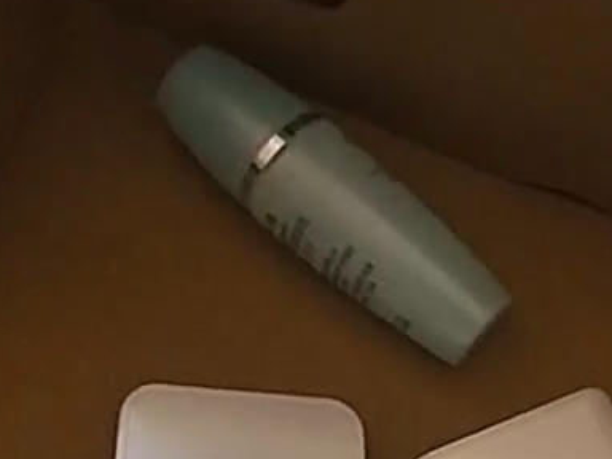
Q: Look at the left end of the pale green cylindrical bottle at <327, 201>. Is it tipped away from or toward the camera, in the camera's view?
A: away from the camera
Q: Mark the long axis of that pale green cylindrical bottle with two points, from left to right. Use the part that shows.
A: <175, 61> and <479, 341>
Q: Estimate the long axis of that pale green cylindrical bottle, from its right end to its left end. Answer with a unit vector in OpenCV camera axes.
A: [-0.71, -0.66, 0.23]
